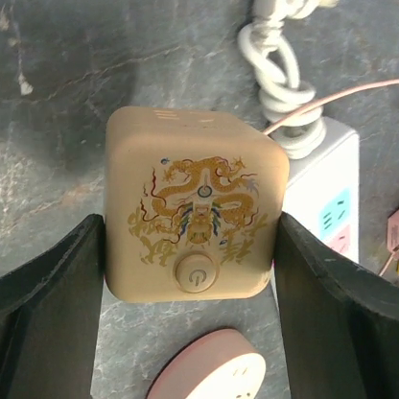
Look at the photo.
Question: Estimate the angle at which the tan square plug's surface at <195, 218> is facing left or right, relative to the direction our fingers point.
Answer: right by 12°

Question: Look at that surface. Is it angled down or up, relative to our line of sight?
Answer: down

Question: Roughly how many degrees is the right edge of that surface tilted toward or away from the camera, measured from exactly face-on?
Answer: away from the camera by 11°

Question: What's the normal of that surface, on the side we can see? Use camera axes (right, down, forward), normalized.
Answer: (0.19, 0.32, -0.93)

